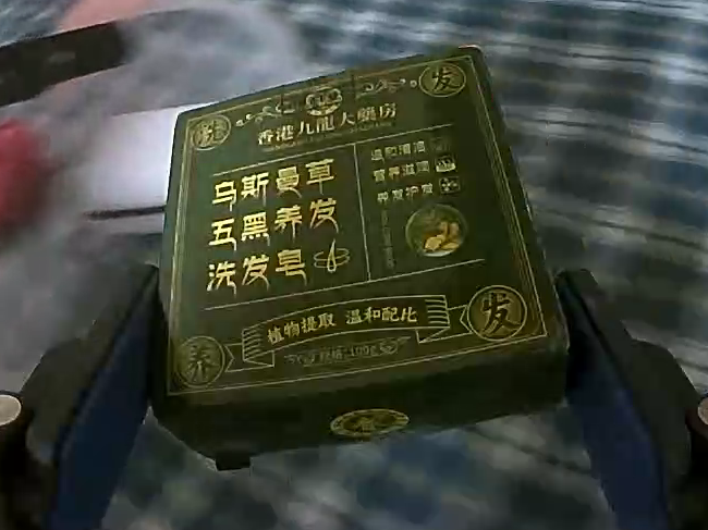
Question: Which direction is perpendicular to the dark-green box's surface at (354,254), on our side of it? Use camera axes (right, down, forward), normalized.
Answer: (-0.22, -0.43, -0.87)

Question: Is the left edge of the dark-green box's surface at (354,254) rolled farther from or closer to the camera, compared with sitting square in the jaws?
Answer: farther from the camera

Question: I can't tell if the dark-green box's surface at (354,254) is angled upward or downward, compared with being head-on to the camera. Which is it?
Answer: upward

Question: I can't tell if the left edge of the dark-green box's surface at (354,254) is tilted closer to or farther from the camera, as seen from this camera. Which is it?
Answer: farther from the camera

